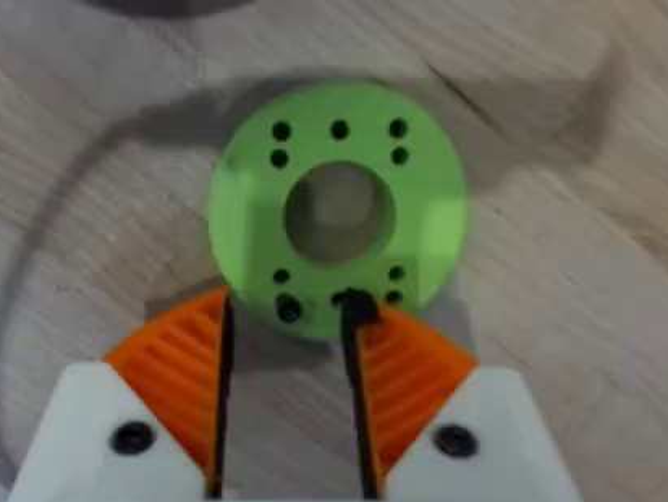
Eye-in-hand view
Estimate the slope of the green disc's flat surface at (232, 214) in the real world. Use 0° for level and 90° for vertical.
1°.

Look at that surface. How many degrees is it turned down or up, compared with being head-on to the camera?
7° down.

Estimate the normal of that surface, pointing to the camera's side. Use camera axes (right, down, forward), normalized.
(0.11, 0.18, -0.98)

